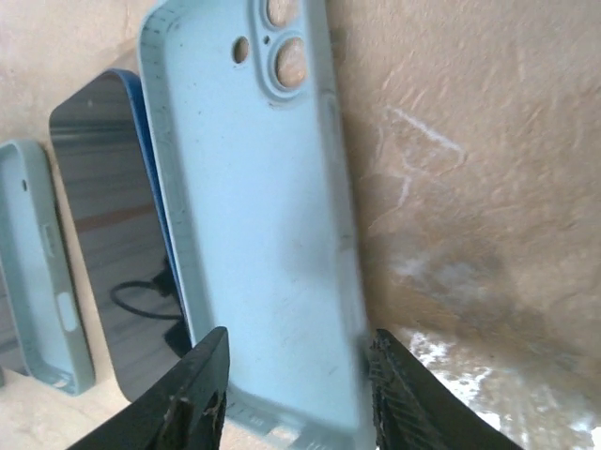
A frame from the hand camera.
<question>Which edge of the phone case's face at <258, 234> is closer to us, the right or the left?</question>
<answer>Right</answer>
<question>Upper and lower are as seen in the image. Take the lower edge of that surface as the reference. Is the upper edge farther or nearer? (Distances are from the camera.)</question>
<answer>Nearer</answer>
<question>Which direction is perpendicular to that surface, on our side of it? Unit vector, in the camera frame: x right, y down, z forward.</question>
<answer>(-0.56, 0.15, -0.82)</answer>
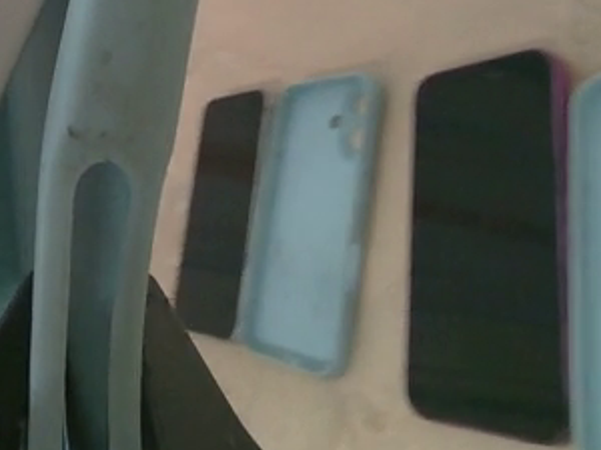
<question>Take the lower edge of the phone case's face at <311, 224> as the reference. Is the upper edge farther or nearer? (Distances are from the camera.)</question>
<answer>Farther</answer>
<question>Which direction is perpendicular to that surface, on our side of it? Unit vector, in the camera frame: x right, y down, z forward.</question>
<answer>(-0.74, -0.20, -0.64)</answer>
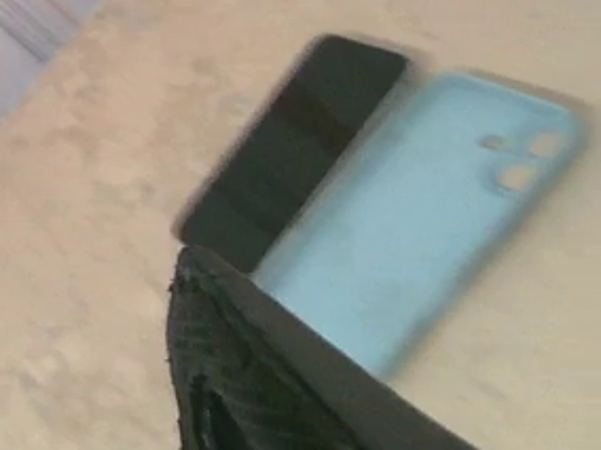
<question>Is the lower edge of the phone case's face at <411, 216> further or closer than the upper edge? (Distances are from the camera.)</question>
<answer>Closer</answer>
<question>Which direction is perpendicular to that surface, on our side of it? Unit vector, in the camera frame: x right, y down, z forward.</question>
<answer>(-0.49, -0.46, -0.74)</answer>
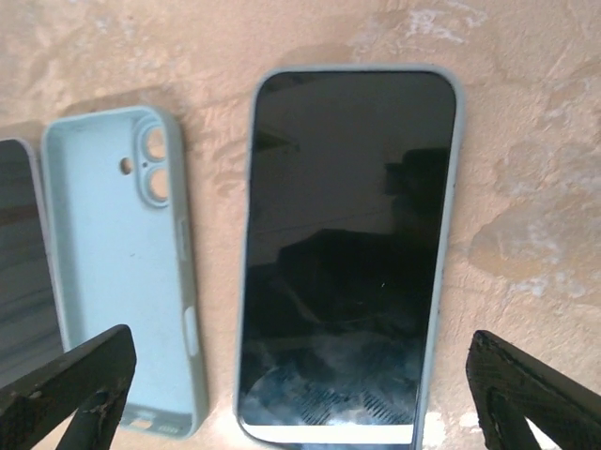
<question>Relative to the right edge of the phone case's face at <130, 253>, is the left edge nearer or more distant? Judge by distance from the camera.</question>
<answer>More distant</answer>
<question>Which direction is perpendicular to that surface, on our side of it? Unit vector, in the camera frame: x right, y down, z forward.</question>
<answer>(-0.30, 0.12, -0.94)</answer>
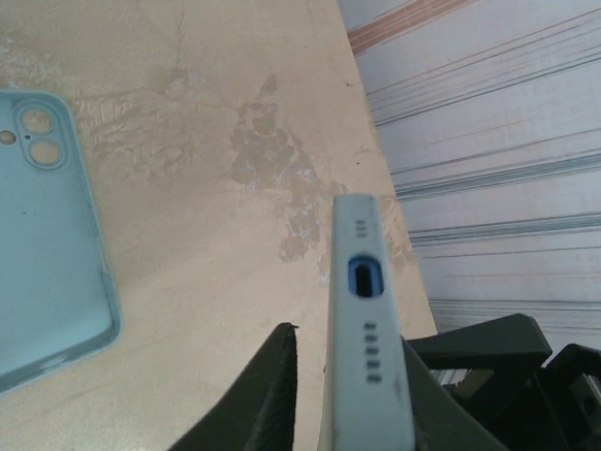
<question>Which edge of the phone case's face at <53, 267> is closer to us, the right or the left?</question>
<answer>Left</answer>
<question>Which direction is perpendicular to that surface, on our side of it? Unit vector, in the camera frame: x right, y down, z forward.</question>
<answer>(0.72, -0.09, -0.69)</answer>
